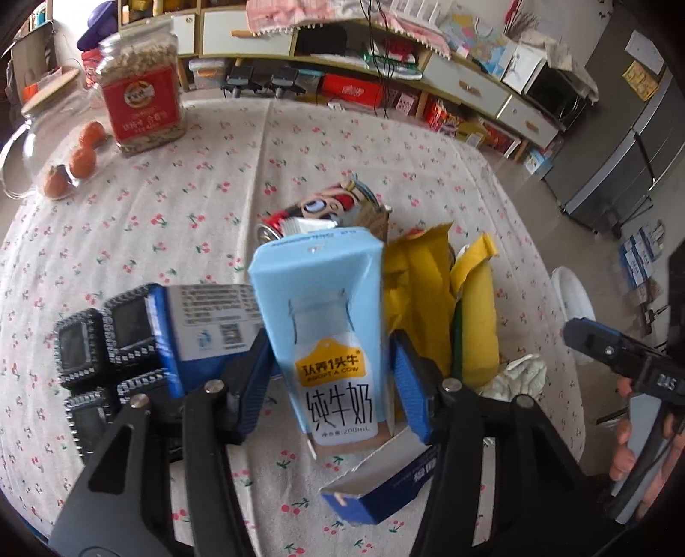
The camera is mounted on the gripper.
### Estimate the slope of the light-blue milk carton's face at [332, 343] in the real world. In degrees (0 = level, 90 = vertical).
47°

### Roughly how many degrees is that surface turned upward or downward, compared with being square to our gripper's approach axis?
2° down

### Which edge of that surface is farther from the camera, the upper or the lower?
lower

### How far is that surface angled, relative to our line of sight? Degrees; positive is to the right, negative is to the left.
6

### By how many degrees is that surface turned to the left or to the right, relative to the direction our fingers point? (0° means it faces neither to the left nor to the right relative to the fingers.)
4° right

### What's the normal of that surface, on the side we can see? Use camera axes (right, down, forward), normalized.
[0.12, 0.33, -0.93]

